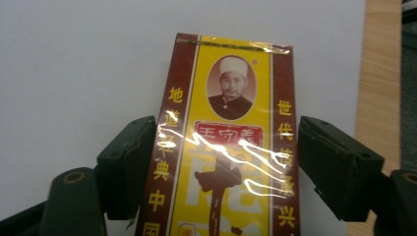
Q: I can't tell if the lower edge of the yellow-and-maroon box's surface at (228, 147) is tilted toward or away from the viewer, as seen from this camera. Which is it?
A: toward the viewer
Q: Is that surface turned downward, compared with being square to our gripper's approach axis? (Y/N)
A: N
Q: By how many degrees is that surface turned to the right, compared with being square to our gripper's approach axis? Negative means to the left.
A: 2
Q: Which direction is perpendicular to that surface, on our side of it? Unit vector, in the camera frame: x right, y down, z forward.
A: [0.04, -0.34, -0.94]
